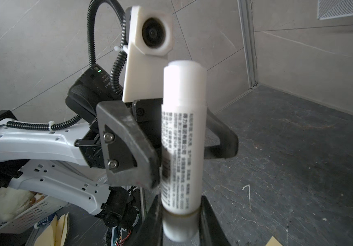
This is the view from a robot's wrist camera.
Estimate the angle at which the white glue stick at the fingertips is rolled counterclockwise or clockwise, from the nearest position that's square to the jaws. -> 2° clockwise
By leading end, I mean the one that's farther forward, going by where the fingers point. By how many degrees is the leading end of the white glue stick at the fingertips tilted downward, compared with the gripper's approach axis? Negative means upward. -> -72
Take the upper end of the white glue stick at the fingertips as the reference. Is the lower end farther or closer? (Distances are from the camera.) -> farther
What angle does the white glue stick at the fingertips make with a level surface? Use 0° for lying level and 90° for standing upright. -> 52°
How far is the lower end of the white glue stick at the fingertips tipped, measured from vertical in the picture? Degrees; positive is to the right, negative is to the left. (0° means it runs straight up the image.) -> -2
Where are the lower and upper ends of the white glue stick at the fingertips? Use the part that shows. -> <179, 242> and <186, 60>
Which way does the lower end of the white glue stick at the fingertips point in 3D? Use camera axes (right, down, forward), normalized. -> x=-0.03, y=0.99, z=0.14
